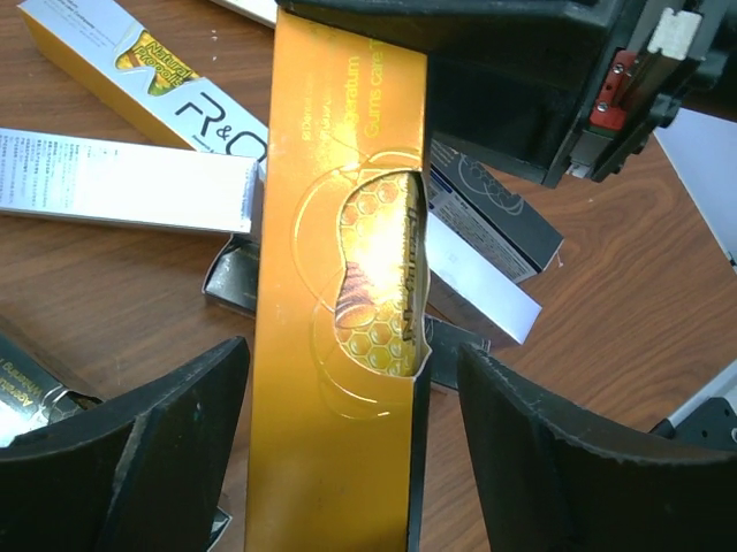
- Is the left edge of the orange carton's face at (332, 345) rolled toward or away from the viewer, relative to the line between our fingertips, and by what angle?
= away from the viewer by 1 degree
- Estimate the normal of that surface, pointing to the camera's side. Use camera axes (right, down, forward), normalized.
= x=-0.01, y=-0.07, z=-1.00
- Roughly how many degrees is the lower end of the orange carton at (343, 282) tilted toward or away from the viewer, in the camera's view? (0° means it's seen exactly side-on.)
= toward the viewer by 3 degrees
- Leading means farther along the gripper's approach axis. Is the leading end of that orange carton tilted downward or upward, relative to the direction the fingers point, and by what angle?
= upward by 39 degrees
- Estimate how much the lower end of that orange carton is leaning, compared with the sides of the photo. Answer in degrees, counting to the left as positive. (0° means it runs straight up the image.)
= 1
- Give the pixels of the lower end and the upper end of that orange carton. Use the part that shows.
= (339, 551) and (347, 15)
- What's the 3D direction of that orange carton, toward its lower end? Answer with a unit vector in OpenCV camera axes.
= x=-0.01, y=1.00, z=-0.06
